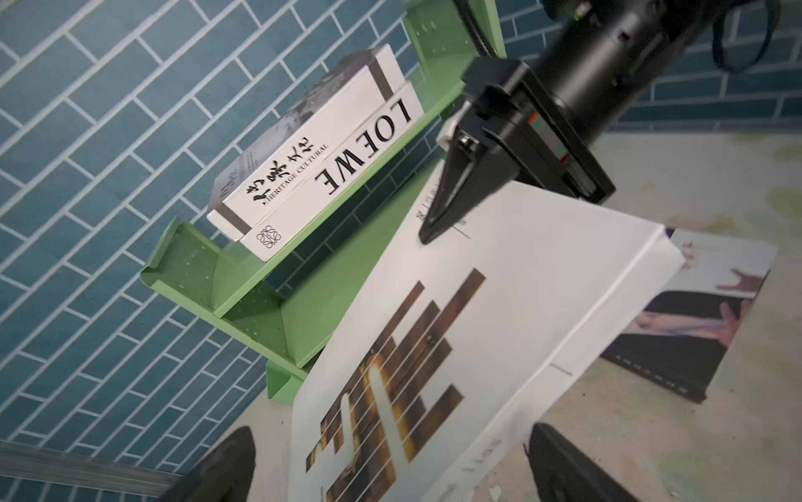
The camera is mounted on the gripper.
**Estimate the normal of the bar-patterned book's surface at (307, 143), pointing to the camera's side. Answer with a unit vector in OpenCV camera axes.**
[0.44, 0.42, -0.80]

